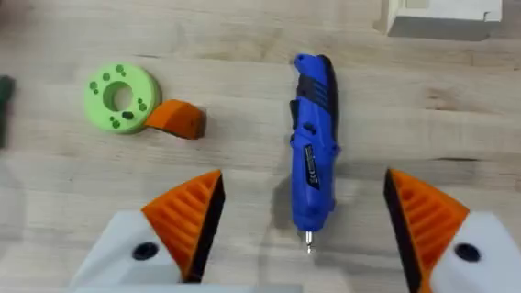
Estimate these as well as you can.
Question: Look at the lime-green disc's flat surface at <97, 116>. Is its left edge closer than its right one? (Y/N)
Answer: N

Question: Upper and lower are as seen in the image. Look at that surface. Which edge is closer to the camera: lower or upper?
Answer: lower

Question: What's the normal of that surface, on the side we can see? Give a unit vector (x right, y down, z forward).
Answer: [-0.16, -0.12, -0.98]

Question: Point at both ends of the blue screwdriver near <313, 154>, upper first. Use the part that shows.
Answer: <319, 54> and <307, 252>

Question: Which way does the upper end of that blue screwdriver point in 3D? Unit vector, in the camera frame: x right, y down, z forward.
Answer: [0.08, -0.98, 0.16]

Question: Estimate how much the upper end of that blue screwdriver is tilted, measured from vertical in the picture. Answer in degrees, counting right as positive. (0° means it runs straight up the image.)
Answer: 3

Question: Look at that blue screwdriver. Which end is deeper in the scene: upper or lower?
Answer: upper

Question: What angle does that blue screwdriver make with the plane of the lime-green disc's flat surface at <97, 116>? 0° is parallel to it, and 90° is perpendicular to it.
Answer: 3 degrees

